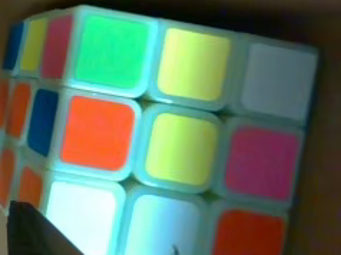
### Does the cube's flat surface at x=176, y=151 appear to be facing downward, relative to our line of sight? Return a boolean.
true

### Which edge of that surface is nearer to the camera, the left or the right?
left

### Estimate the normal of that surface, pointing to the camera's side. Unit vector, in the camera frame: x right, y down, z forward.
(0.53, 0.13, -0.84)

